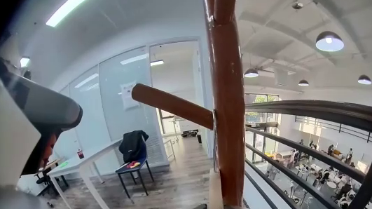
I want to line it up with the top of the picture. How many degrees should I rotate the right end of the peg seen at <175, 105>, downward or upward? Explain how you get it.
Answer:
Ends: right <215, 122>; left <131, 90>
Result: turn it 21° upward
